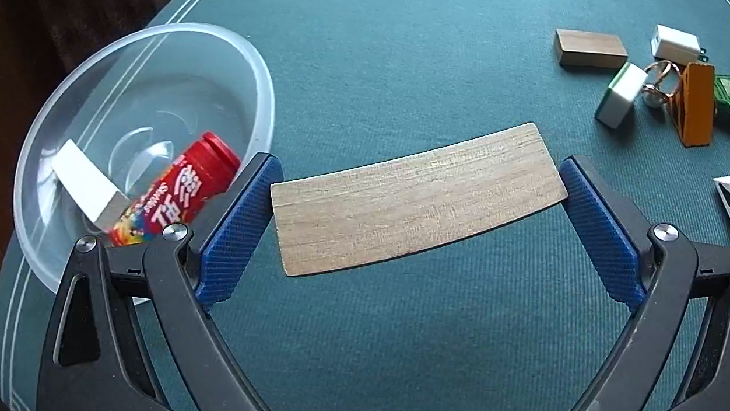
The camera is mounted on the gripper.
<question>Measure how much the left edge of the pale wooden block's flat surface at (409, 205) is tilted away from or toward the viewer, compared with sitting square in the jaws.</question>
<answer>Toward the viewer by 2 degrees.</answer>
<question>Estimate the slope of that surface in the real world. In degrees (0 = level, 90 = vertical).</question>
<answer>7 degrees.</answer>
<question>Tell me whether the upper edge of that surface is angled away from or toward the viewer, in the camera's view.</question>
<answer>Away from the viewer.</answer>
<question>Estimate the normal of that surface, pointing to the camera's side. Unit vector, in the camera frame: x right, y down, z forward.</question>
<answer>(-0.08, -0.32, -0.94)</answer>
